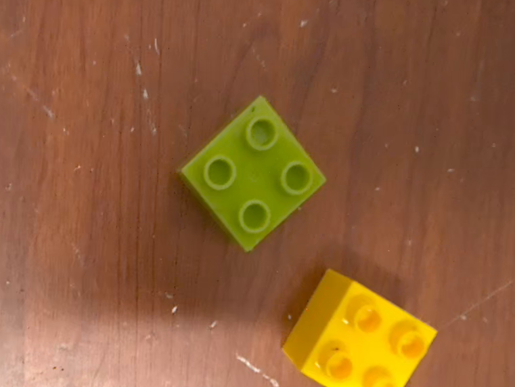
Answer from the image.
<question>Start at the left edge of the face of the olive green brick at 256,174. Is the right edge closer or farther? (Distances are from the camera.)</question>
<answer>Farther.</answer>
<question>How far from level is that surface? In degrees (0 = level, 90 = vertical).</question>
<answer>2°.</answer>
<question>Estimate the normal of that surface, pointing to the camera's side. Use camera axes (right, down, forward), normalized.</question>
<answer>x=0.27, y=0.04, z=-0.96</answer>
